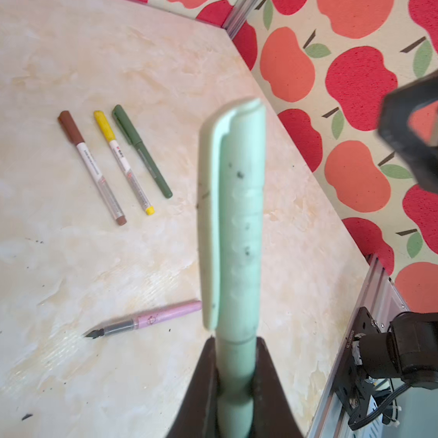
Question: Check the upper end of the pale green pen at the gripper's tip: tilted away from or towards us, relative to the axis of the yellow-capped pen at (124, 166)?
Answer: towards

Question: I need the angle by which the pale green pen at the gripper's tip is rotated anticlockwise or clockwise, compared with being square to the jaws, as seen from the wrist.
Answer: anticlockwise by 2°

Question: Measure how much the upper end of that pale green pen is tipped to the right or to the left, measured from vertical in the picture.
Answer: left by 2°

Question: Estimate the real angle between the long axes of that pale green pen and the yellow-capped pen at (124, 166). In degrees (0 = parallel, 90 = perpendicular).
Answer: 35°

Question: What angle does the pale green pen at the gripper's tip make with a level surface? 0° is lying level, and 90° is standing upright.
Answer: 35°

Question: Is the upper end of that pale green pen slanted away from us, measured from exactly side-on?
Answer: no

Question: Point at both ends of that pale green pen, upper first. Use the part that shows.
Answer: (227, 98) and (236, 437)

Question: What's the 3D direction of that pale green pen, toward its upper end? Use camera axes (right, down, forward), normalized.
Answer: x=-0.04, y=-0.95, z=-0.31

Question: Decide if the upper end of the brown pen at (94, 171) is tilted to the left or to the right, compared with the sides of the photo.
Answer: left

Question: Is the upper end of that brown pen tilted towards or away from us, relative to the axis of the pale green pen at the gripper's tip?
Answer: away

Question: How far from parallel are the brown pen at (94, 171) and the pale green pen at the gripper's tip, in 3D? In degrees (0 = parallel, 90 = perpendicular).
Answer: 35°

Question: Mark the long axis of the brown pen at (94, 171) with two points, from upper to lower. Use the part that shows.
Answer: (61, 111) and (124, 224)

